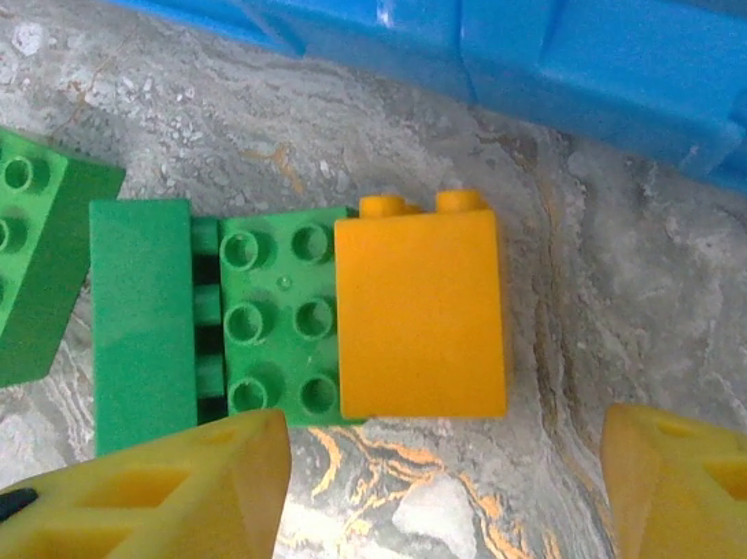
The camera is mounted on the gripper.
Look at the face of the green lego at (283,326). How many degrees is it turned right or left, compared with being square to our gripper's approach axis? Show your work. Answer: Normal (right, down, forward): x=-0.29, y=0.02, z=-0.96
Fingers: x=0.11, y=-0.51, z=0.86
Result: 11 degrees left.
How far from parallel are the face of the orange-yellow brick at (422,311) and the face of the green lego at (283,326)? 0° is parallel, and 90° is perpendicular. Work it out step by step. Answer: Normal (right, down, forward): x=-0.30, y=0.02, z=-0.95
Other normal: x=-0.29, y=0.02, z=-0.96
Result: 0 degrees.
